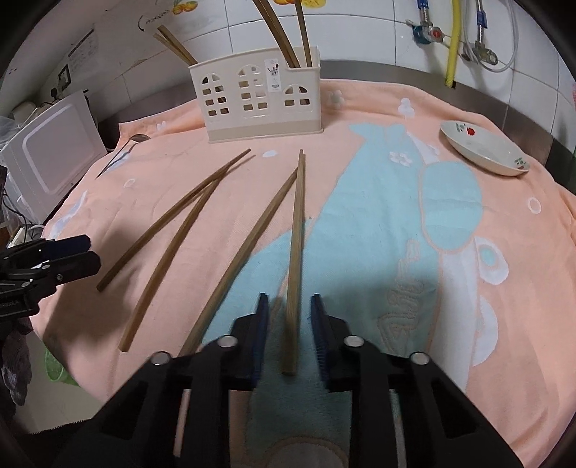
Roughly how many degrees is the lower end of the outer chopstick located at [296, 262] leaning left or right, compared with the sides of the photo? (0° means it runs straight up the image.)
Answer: 3 deg left
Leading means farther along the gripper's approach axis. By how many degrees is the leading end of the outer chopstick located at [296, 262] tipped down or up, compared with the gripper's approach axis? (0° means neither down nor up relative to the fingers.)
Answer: 35 deg up
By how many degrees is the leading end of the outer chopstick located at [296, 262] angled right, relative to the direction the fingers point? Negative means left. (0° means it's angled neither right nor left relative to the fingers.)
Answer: 5
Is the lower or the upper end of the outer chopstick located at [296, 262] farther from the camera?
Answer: the upper end
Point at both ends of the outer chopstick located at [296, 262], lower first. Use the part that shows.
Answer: [288, 375] and [301, 149]
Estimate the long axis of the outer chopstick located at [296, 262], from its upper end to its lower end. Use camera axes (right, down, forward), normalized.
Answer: [-0.07, 0.73, -0.68]
